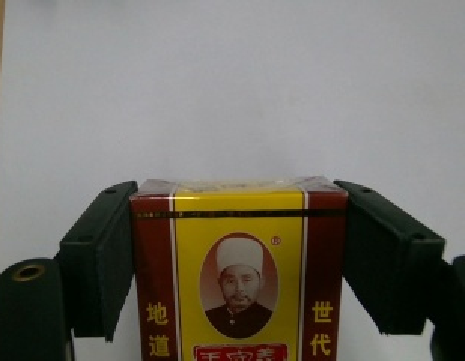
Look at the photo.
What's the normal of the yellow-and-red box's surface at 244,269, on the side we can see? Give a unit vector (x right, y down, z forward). x=0.09, y=0.21, z=-0.97
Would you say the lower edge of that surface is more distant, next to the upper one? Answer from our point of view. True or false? True.
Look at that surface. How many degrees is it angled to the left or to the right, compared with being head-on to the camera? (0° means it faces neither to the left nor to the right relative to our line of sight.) Right by 8°.
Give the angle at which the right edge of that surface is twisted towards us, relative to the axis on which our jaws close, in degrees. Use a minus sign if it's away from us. 0
